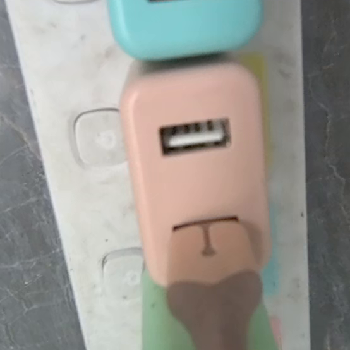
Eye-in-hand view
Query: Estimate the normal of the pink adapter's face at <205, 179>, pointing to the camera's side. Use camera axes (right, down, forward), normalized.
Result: x=0.03, y=0.31, z=-0.95
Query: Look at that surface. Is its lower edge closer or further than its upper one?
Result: Further.
